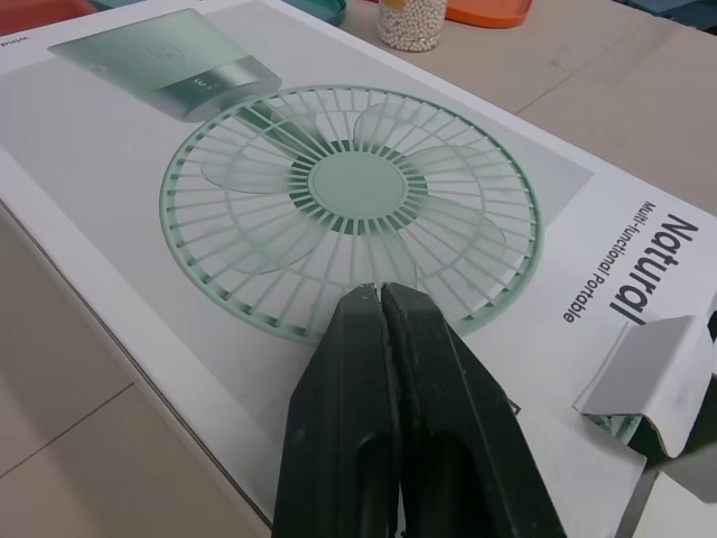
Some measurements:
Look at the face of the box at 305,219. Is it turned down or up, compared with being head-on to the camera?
up
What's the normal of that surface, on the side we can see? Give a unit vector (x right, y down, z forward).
x=0.10, y=-0.62, z=-0.78
